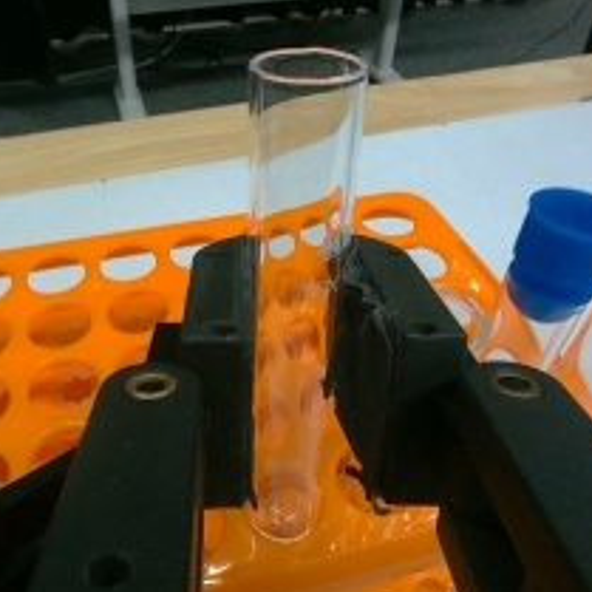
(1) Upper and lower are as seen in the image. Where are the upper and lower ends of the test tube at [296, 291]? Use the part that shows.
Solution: [313, 48] and [278, 539]
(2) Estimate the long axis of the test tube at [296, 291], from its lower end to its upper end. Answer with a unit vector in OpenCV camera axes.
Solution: (0.06, -0.85, -0.53)
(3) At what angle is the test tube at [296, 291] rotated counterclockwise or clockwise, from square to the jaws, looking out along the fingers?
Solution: 1 deg clockwise
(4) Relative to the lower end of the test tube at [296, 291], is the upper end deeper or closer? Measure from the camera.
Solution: closer
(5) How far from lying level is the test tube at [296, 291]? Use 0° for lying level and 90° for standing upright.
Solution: 78 deg
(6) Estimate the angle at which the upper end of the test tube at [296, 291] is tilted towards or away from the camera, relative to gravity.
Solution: 12 deg away
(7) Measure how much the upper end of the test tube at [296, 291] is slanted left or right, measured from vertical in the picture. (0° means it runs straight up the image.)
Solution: 4 deg right
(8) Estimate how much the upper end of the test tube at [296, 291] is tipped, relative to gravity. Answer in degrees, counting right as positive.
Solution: -1
